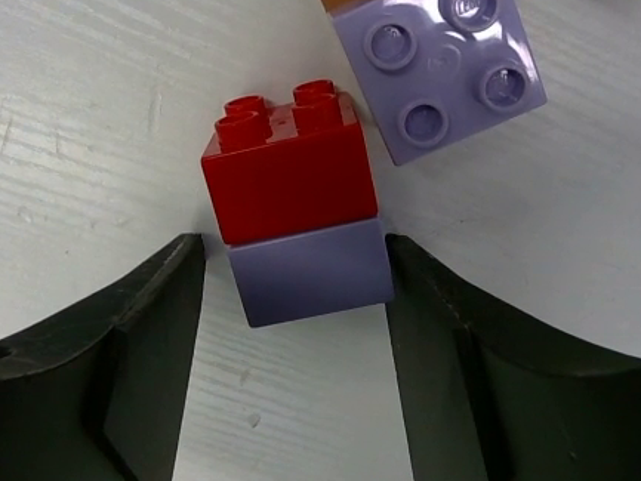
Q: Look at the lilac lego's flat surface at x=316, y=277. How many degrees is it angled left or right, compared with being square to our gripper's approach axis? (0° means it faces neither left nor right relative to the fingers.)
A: 0 degrees
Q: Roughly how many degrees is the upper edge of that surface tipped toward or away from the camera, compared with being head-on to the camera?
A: 32 degrees toward
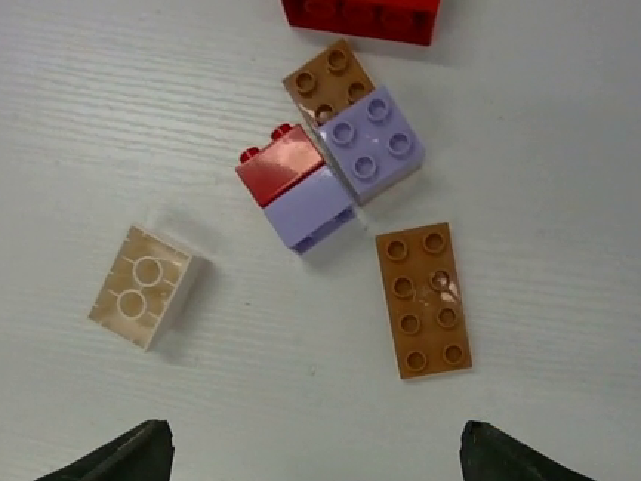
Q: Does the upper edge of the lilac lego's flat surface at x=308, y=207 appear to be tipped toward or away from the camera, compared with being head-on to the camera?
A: away
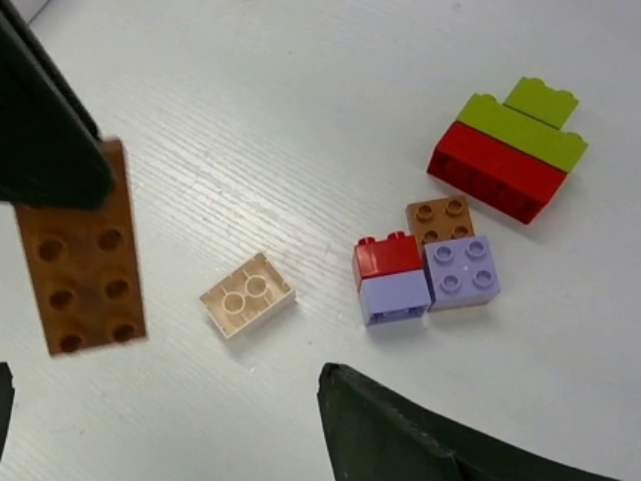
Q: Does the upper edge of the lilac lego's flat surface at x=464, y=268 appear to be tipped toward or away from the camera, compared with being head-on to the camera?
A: away
